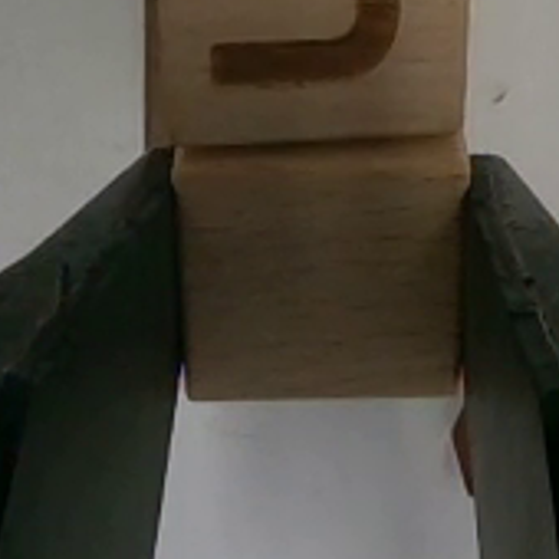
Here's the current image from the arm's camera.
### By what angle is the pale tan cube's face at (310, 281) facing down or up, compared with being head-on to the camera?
31 deg down

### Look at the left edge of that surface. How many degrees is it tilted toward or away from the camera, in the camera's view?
3 deg toward

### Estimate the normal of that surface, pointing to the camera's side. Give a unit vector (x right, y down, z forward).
[0.02, 0.52, -0.86]

